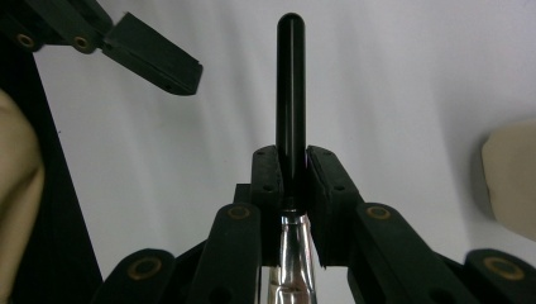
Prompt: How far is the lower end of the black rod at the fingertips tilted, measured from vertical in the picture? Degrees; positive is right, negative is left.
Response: 1

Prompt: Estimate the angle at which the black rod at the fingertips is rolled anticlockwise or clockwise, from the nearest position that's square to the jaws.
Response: anticlockwise by 1 degree

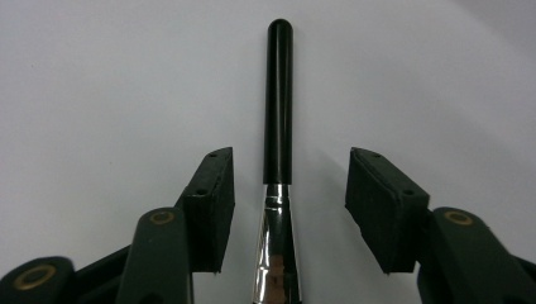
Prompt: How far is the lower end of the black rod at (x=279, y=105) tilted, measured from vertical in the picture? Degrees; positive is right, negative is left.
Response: -1

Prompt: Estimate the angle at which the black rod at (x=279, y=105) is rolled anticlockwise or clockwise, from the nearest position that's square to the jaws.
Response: clockwise by 2 degrees

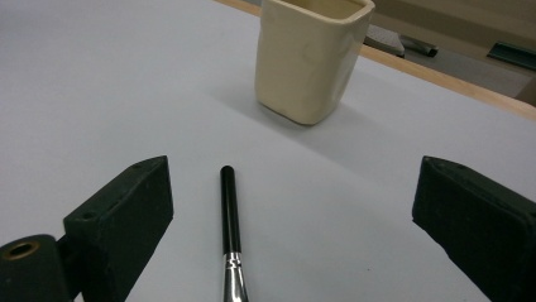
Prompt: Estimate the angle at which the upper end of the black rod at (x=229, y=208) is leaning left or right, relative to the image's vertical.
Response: left by 3 degrees

